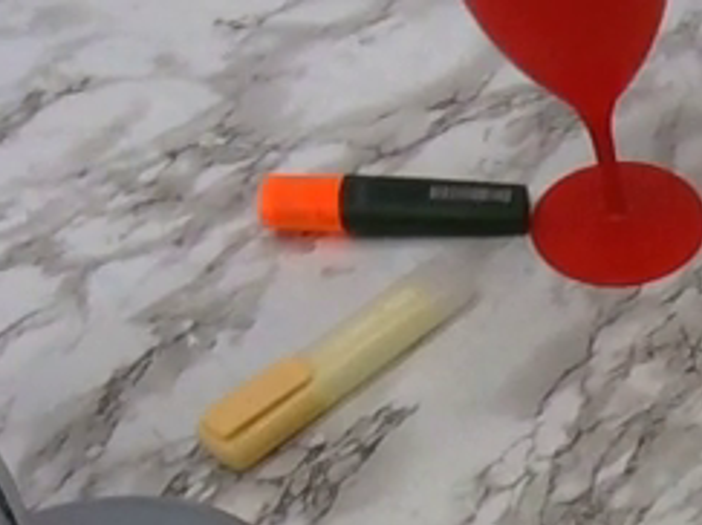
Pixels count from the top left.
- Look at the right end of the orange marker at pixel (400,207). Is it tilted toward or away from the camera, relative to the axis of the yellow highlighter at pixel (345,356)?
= Toward
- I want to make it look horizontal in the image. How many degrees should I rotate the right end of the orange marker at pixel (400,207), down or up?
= Turn it up by 1 deg
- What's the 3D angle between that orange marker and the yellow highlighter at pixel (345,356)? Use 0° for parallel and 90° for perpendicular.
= 50 deg
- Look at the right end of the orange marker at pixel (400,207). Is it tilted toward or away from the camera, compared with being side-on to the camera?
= Toward
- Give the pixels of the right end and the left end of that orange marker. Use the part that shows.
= (530,210) and (259,204)
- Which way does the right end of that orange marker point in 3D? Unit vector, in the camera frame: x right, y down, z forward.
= [0.95, -0.06, -0.30]
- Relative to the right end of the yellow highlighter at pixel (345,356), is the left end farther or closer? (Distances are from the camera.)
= Closer
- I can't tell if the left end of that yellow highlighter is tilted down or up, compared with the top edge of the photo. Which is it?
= Down
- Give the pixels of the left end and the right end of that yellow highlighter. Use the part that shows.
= (207,450) and (477,268)
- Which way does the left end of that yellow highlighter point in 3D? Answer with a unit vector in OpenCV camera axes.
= [-0.76, 0.53, -0.38]
